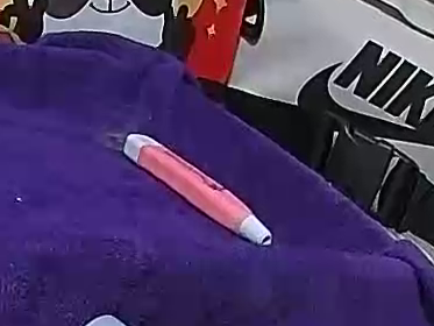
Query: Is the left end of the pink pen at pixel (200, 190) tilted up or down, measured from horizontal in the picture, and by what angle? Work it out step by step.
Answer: Ends: left (126, 140); right (270, 244)
Result: Up by 36°.
